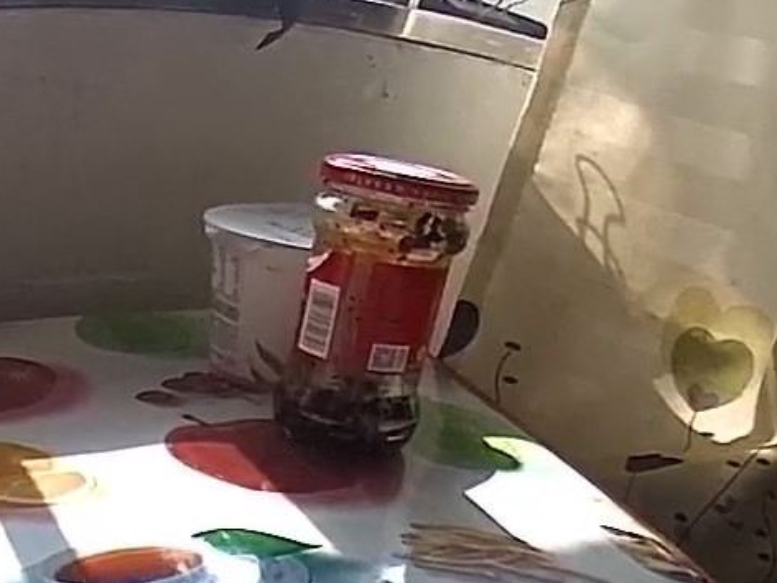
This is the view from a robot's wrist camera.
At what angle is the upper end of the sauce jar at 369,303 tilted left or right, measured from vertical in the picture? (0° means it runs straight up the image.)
Right by 12 degrees
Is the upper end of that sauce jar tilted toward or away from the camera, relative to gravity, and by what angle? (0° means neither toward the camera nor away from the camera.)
Away by 2 degrees
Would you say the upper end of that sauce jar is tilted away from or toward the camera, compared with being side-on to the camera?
Toward
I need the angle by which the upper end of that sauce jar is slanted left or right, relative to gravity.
Left by 2 degrees
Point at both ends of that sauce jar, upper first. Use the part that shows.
400,161 and 341,447
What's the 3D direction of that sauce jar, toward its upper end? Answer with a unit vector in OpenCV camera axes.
x=0.19, y=-0.96, z=-0.21
